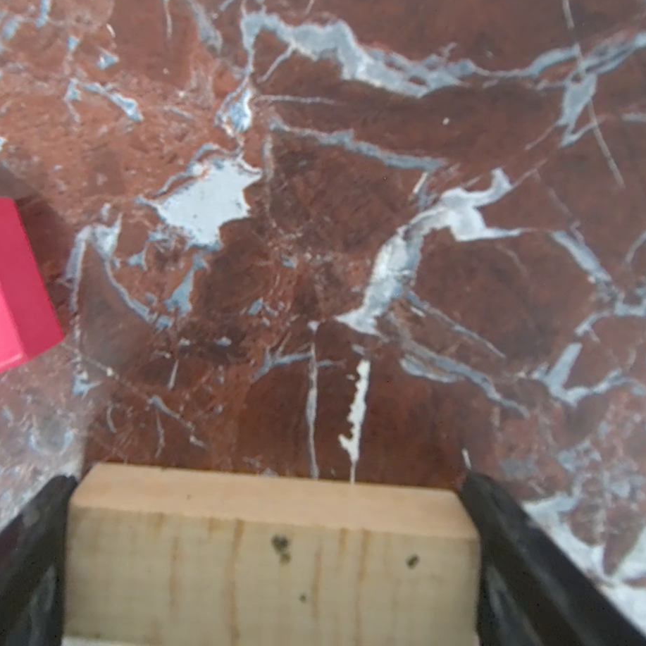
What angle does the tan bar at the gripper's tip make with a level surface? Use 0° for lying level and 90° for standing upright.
0°
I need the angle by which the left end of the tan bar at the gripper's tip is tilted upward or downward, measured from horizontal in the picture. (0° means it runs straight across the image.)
up by 2°
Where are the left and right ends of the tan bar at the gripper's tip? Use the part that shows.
(60, 552) and (483, 566)
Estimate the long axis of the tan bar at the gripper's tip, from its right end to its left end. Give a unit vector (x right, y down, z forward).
(-1.00, -0.01, -0.10)
